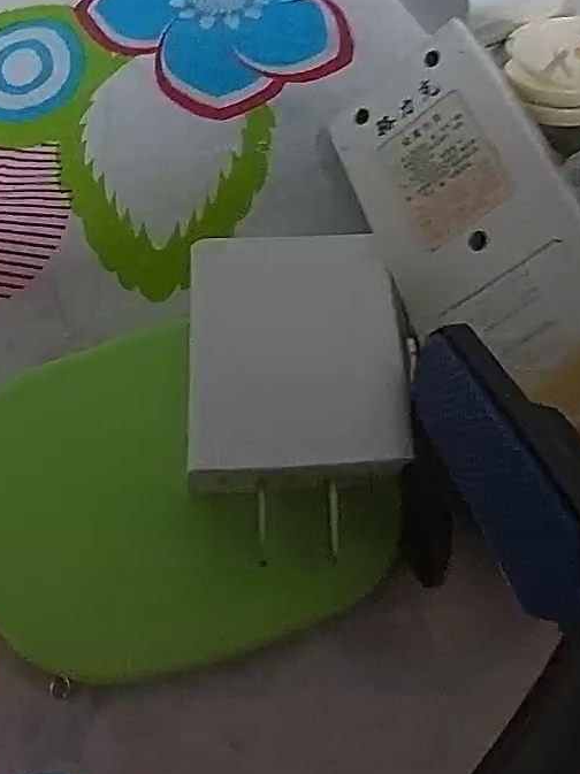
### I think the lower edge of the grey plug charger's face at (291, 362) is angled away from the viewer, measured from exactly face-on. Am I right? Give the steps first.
Normal (right, down, forward): [0.12, -0.34, -0.93]
Result: Nope

